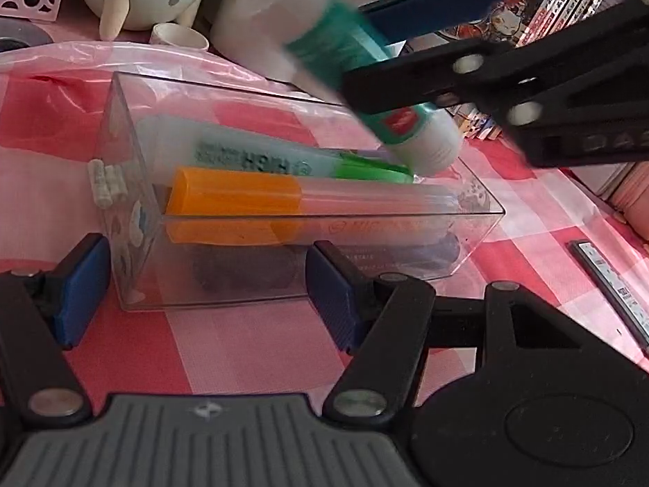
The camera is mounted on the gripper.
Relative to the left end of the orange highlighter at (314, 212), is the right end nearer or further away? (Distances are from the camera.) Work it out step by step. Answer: Ends: right (461, 217); left (166, 203)
Axis, left to right (right, down, forward): (0.78, 0.01, 0.62)
Result: Further away
